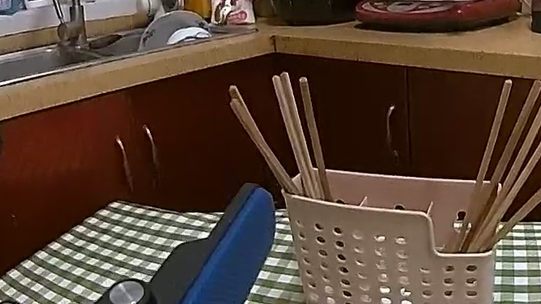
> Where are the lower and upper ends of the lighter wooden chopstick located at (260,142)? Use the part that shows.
(294,195) and (228,87)
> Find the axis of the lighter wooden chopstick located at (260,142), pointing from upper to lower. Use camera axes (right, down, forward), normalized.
[0.48, 0.78, 0.40]
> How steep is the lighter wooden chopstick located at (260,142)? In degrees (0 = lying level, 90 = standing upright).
67 deg
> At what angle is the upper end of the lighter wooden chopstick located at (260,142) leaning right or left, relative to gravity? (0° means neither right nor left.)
left by 23 deg
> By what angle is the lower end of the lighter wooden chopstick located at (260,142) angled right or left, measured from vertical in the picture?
right by 31 deg
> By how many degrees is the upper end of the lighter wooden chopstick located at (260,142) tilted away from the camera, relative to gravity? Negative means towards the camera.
-5
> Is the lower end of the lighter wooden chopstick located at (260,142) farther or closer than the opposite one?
farther
